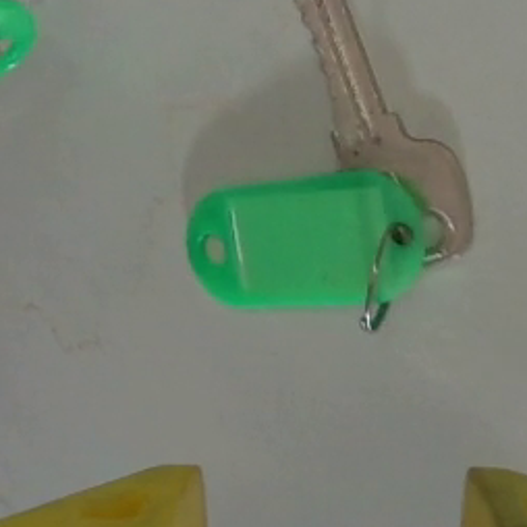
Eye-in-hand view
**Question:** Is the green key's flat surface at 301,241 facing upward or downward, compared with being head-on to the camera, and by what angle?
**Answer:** 15 degrees down

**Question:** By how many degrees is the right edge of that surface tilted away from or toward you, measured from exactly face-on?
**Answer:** 34 degrees toward

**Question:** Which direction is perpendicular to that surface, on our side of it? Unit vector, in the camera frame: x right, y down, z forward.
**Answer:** x=-0.58, y=0.23, z=-0.78

